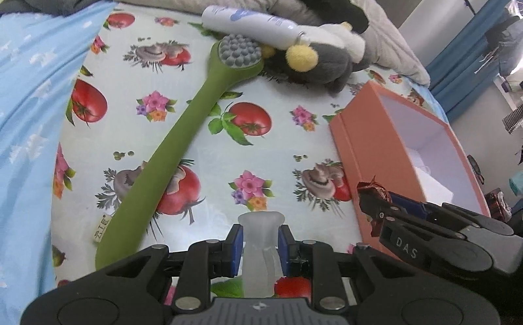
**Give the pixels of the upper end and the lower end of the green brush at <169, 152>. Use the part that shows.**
<250, 38> and <106, 275>

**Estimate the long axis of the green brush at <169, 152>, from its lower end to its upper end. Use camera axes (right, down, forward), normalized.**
x=0.25, y=-0.75, z=0.61

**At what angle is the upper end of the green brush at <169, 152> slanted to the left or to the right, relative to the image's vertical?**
right by 31°

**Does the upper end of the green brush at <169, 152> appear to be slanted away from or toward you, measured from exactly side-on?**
away

